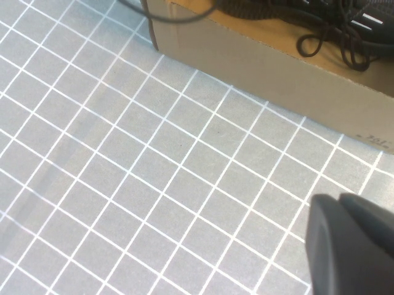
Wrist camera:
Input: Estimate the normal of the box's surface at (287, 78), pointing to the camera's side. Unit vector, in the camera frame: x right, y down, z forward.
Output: x=-0.46, y=0.88, z=-0.14
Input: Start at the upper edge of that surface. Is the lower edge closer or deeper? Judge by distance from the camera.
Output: deeper
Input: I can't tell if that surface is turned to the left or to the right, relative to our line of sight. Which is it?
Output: left
